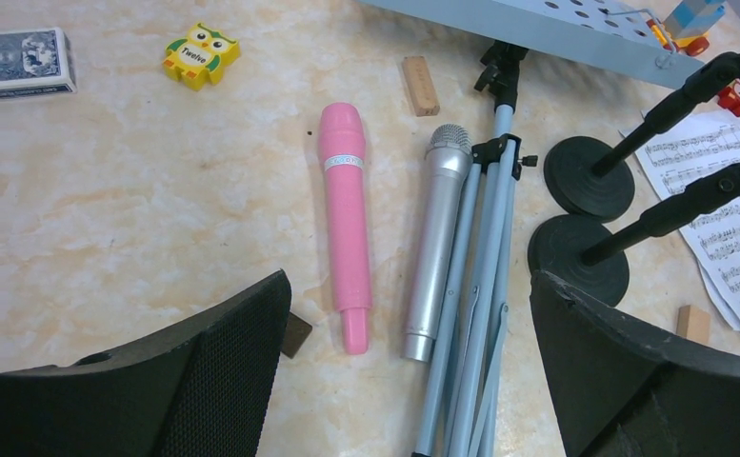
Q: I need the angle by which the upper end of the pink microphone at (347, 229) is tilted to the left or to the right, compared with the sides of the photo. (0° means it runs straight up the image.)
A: Left by 4°.
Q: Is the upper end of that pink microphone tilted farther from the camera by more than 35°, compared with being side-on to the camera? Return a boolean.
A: False
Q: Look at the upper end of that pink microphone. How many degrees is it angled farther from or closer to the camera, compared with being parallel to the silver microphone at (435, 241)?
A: Closer by 1°.
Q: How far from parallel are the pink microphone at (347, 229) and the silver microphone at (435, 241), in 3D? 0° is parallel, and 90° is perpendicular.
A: 16°.
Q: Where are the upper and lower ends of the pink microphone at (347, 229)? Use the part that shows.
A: (338, 103) and (356, 354)
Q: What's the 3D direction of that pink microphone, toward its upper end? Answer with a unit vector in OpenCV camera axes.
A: (-0.08, -0.95, 0.30)
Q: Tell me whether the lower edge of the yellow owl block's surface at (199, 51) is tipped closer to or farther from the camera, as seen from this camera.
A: Closer.
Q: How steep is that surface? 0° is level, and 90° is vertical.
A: 1°.
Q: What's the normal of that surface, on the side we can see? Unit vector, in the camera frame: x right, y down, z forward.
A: (0.14, -0.38, -0.91)
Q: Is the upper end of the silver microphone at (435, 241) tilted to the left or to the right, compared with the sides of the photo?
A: Right.
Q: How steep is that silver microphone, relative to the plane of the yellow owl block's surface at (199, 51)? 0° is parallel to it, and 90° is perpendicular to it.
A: 4°.
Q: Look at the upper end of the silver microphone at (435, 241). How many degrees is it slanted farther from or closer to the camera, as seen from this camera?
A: Farther by 21°.
